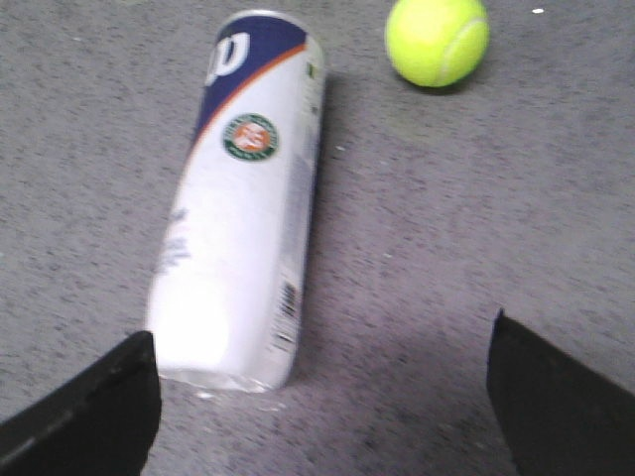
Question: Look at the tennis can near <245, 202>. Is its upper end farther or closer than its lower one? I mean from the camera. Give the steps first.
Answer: Ends: upper <280, 13>; lower <210, 388>
Axis, lower to upper (right, down, forward): (0.10, -0.91, 0.40)
Result: farther

